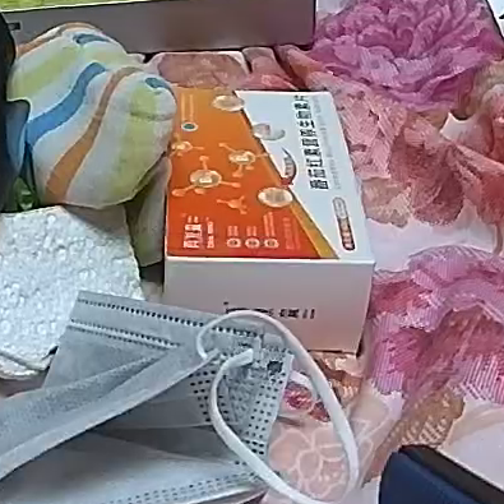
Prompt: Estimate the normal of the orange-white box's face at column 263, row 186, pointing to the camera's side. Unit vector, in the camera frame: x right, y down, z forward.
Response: x=0.07, y=-0.78, z=-0.62

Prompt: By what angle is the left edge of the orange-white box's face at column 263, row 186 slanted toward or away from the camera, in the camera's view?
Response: Toward by 8 degrees

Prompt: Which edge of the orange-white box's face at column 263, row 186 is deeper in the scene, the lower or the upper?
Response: Upper

